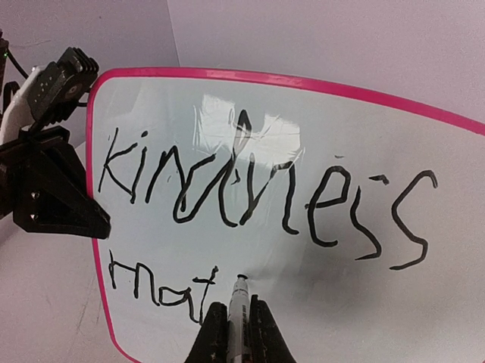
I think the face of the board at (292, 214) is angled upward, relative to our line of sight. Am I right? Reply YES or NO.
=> NO
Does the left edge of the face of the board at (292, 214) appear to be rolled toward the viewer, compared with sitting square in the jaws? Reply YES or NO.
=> NO
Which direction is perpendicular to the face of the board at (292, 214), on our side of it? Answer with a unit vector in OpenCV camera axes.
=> (-0.28, 0.23, -0.93)
